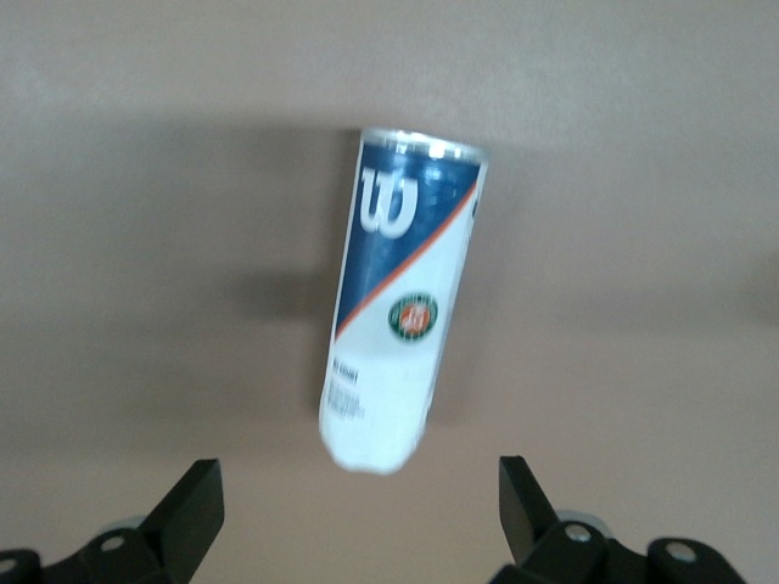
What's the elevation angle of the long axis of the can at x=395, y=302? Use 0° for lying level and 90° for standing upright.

1 deg

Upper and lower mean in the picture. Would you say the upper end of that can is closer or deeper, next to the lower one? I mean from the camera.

closer

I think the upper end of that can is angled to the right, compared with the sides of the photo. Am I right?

yes

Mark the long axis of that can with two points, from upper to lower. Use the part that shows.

x=422, y=133 and x=368, y=473

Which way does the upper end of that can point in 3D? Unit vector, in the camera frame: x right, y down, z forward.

[0.14, -0.93, -0.34]

